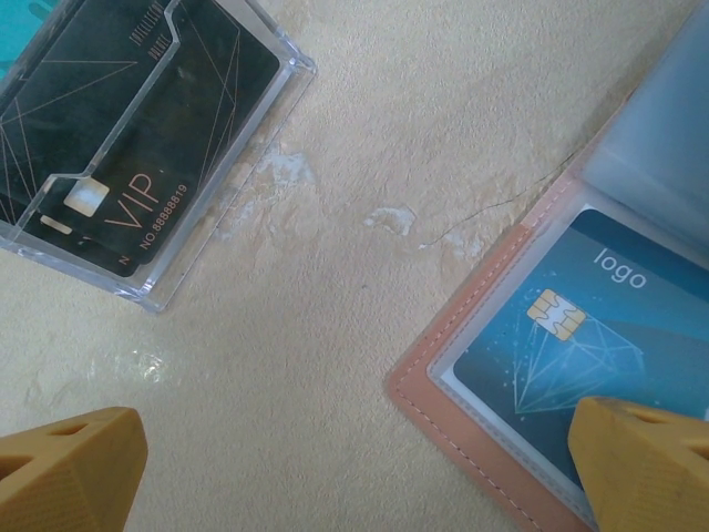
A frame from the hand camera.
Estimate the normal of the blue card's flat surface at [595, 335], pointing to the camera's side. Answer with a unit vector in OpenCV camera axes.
(-0.41, -0.27, -0.87)
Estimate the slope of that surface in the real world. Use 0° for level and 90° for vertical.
7°
